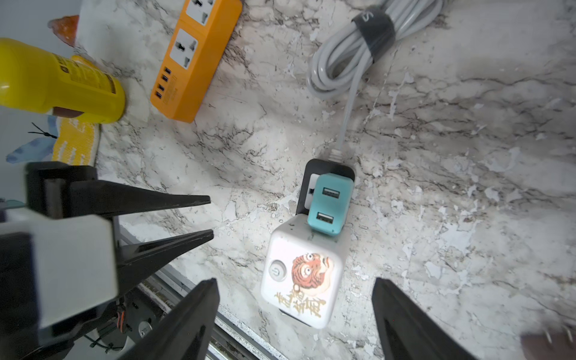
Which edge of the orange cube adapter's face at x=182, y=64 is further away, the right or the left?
Left
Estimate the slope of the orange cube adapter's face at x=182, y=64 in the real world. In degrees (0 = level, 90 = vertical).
2°
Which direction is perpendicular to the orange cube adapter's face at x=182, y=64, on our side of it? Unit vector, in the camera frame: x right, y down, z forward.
[-0.33, 0.09, -0.94]
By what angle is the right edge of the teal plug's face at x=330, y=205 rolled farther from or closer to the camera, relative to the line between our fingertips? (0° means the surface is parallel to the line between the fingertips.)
Closer by 17°
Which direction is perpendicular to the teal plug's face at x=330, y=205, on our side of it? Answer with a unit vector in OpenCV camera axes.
[-0.30, 0.01, -0.95]
